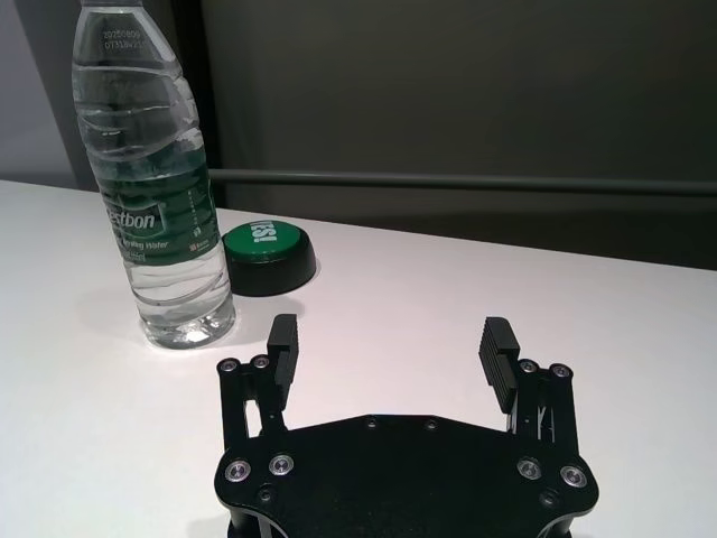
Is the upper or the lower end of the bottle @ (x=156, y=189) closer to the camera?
upper

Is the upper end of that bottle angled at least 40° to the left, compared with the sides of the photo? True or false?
false

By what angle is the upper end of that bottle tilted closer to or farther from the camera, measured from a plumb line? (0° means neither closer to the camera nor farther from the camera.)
farther by 2°

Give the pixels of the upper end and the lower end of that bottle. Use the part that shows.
(x=105, y=0) and (x=198, y=345)

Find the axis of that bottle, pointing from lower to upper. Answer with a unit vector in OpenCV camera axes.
x=-0.04, y=-0.88, z=-0.48

